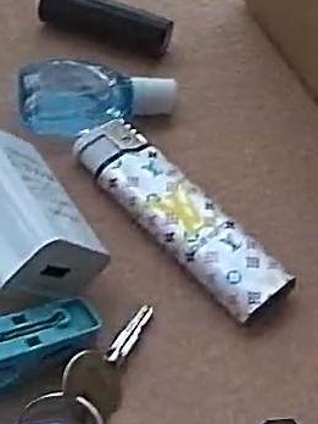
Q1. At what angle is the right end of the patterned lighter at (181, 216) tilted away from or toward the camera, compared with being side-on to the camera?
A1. 22 degrees toward the camera

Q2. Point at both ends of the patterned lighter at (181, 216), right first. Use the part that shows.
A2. (272, 307) and (87, 127)

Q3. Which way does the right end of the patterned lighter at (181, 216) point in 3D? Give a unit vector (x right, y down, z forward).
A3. x=0.66, y=0.65, z=-0.38

